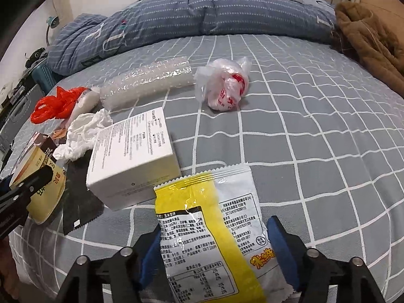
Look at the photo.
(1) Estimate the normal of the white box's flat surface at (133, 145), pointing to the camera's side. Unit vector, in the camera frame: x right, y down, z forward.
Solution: [-0.11, -0.69, -0.71]
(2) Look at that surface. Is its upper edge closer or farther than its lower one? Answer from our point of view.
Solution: Farther
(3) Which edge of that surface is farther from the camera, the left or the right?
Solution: Left
